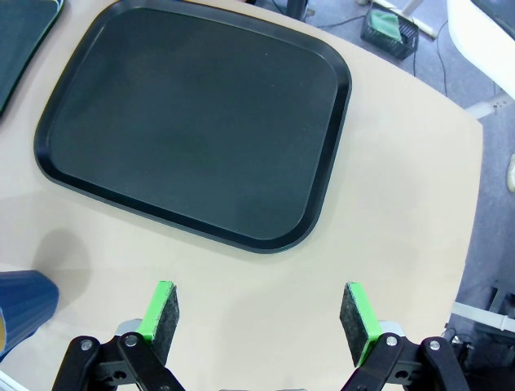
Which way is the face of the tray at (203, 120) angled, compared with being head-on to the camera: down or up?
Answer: up
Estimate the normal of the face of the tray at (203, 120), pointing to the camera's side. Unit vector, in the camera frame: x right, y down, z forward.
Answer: (0.12, -0.11, -0.99)
